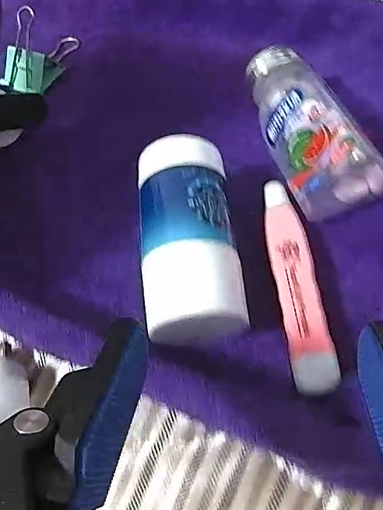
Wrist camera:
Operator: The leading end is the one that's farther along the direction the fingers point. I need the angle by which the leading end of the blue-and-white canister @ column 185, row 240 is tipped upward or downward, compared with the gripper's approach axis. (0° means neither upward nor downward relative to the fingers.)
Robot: upward by 43°
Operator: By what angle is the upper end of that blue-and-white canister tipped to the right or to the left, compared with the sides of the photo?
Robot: to the left by 9°
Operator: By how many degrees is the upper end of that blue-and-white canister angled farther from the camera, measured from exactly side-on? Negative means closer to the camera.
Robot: 30
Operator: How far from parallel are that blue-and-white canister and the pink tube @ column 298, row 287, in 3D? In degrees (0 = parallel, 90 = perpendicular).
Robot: 4°
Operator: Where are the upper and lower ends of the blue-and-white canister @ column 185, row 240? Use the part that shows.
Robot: column 169, row 135 and column 203, row 343
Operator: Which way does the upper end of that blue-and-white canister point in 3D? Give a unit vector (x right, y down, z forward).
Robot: [-0.15, -0.88, 0.45]
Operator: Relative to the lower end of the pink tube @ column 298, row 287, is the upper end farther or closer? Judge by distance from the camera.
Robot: farther
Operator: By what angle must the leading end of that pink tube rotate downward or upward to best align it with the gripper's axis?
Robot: turn it downward by 41°
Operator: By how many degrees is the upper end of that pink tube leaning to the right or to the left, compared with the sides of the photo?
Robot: to the left by 13°
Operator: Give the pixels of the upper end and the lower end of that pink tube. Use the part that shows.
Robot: column 273, row 180 and column 322, row 394
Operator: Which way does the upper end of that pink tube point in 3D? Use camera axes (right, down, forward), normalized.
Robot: [-0.10, -0.87, 0.48]
